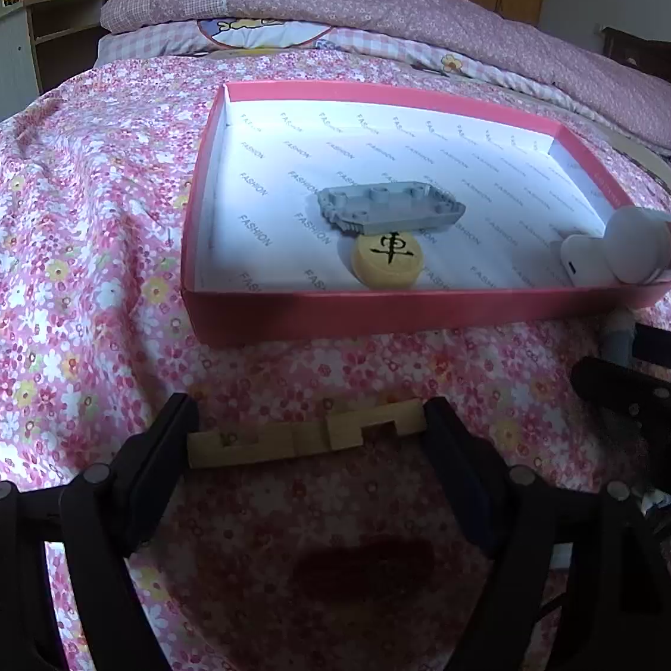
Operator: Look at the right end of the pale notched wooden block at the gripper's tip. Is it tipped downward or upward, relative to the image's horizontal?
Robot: up
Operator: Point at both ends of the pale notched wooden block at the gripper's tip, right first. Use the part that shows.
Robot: (424, 406) and (187, 458)
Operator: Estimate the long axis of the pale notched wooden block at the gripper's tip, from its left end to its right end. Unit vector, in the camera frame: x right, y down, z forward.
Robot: x=0.96, y=-0.19, z=0.20
